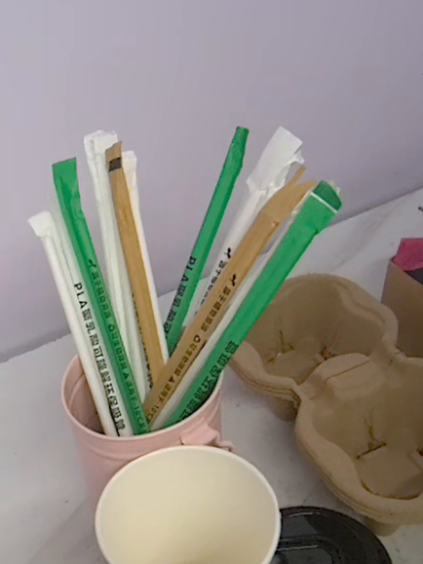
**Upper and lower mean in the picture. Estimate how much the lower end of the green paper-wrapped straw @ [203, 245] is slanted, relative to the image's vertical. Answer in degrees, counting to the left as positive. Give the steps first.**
Ends: lower [165, 350]; upper [246, 128]
Result: 20

